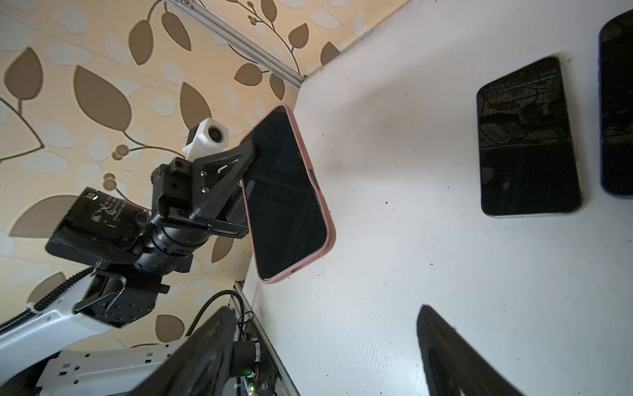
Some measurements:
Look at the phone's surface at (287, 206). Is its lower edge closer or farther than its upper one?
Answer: closer
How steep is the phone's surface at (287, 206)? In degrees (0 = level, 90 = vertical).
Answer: 18°
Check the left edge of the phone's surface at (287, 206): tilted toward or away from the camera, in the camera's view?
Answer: away
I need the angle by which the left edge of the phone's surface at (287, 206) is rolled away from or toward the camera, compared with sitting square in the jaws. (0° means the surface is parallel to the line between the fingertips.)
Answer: 36° away
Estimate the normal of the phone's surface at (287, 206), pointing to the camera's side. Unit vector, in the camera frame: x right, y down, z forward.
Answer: x=-0.60, y=-0.24, z=-0.76
